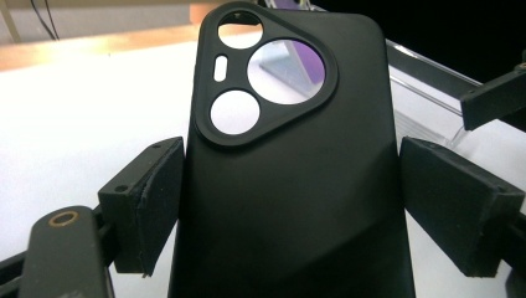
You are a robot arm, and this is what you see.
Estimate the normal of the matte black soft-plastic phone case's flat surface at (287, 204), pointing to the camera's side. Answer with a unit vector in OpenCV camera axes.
x=0.03, y=-0.15, z=-0.99
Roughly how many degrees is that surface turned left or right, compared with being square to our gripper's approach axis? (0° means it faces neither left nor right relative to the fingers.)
Right by 2 deg.
